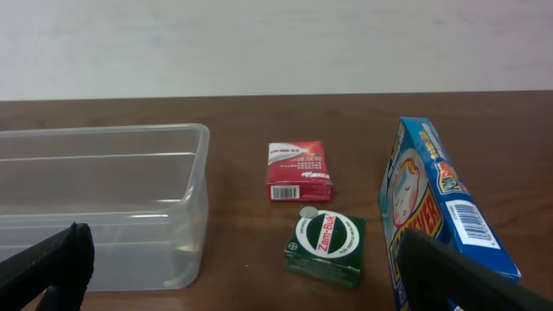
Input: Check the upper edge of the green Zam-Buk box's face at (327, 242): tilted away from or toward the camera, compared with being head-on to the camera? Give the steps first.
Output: Normal (right, down, forward): x=-0.02, y=-0.82, z=-0.57
Result: Away from the camera.
